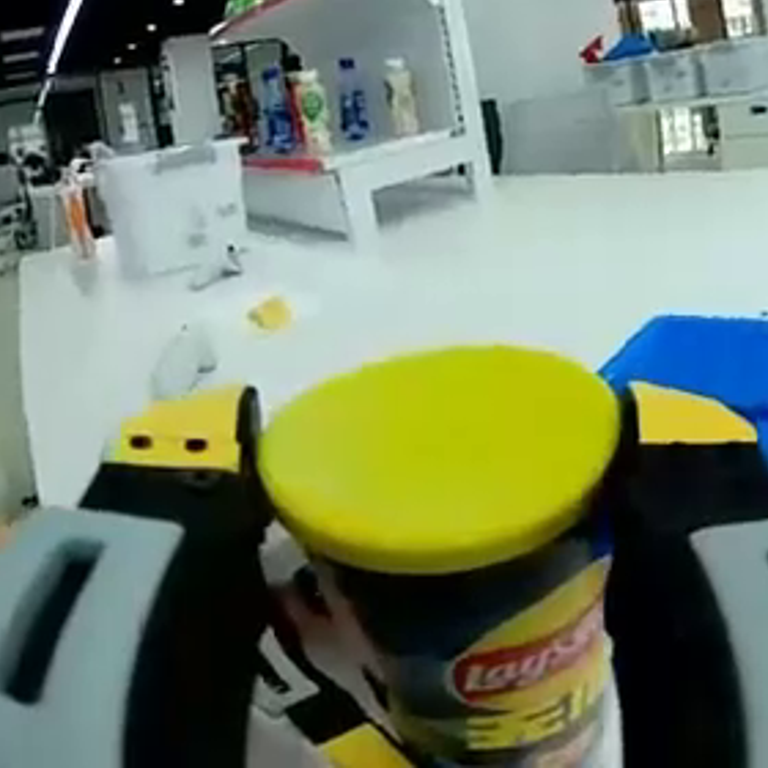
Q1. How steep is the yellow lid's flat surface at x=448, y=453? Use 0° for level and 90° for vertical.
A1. 8 degrees

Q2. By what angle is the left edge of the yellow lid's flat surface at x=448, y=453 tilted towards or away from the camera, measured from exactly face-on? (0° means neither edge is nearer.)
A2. 5 degrees away

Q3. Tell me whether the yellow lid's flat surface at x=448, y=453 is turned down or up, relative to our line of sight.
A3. up

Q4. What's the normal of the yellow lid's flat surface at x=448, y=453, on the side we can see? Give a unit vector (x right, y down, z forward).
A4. (-0.10, -0.82, -0.56)

